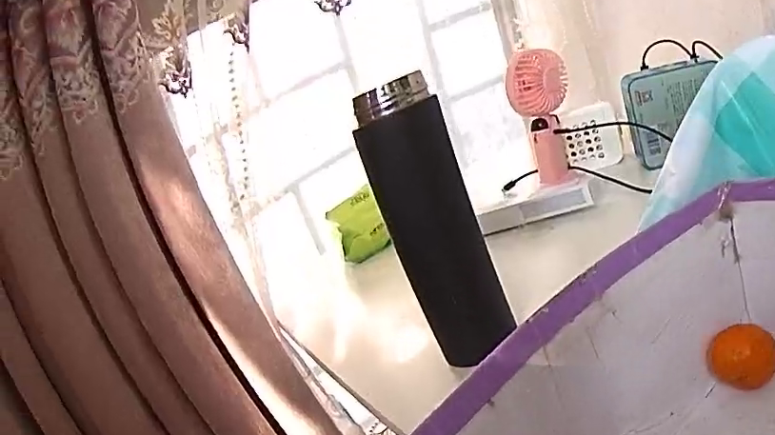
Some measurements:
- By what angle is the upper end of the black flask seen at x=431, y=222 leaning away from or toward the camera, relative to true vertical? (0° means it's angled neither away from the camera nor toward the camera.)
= 0 deg
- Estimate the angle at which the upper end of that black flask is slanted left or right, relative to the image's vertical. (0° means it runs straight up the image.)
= 20 deg left
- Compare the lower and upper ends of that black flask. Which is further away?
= Lower
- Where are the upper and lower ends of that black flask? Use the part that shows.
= x=387, y=82 and x=487, y=359
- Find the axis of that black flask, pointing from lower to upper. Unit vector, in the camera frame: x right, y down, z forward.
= x=-0.39, y=-0.90, z=-0.22
